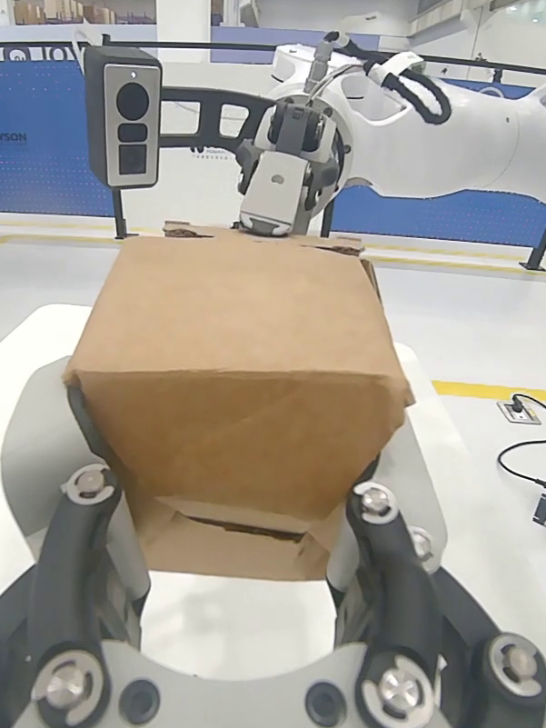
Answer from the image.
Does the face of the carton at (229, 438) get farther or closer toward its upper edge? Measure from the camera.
closer
